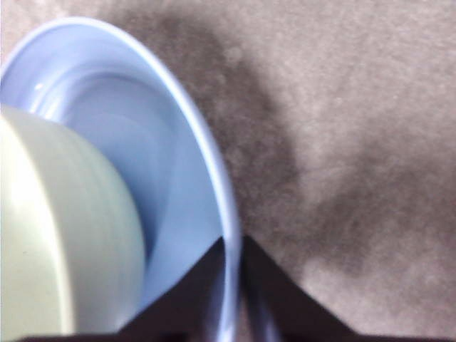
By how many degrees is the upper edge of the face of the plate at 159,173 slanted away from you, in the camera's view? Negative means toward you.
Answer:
-8
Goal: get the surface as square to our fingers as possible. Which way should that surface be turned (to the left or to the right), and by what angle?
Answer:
Turn it 36° right.
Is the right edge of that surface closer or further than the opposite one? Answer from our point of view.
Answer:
Closer.
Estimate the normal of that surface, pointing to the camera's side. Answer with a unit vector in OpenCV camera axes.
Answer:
(-0.59, 0.09, -0.81)
